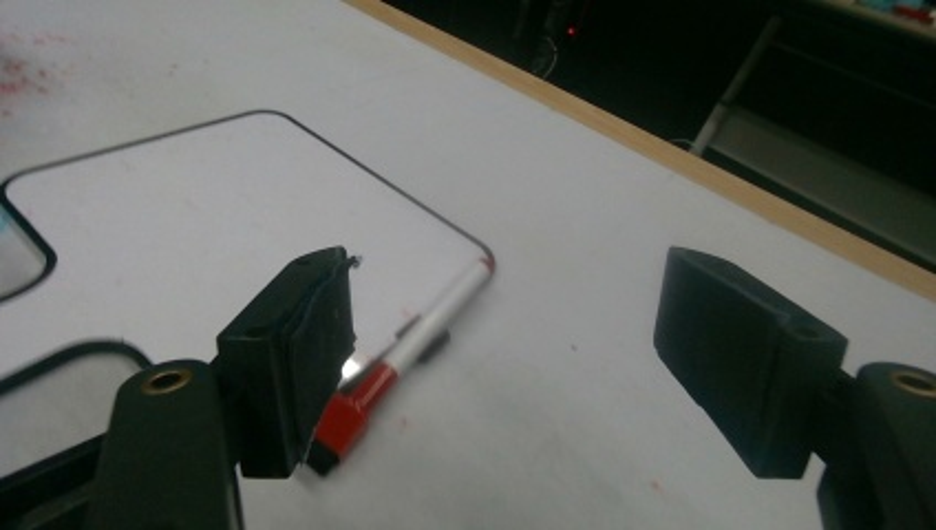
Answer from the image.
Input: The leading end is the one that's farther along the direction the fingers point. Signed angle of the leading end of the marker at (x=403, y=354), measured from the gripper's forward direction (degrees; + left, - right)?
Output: -30
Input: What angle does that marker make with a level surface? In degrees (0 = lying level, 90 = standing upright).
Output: 1 deg.
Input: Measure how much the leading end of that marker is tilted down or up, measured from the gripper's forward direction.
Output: 17 deg up.
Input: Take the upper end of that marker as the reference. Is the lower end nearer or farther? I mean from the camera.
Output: Nearer.
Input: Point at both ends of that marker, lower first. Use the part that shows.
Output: (x=305, y=461) and (x=490, y=258)
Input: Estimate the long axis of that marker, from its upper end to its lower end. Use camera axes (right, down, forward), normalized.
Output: x=-0.48, y=0.50, z=-0.72
